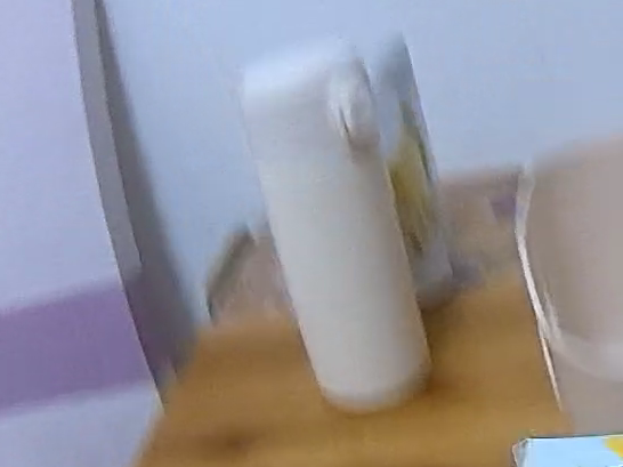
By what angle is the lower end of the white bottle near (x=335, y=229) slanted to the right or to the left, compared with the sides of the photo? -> 15° right
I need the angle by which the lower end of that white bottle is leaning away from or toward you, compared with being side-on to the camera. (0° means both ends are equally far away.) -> 24° away
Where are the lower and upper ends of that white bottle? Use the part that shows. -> (x=388, y=405) and (x=290, y=51)
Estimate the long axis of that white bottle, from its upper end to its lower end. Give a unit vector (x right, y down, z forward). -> [0.27, 0.88, 0.39]
